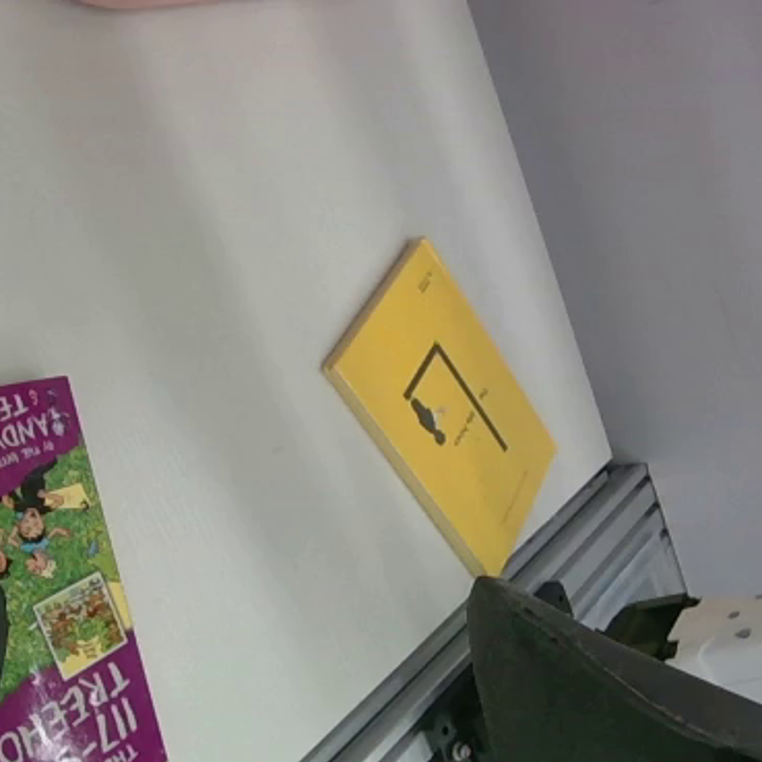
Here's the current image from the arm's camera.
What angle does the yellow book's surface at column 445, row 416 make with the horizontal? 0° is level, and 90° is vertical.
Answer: 1 degree
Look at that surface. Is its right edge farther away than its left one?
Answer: Yep
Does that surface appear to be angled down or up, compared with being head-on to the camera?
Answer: Up
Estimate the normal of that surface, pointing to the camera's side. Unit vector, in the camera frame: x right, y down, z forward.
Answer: x=0.74, y=-0.18, z=-0.65
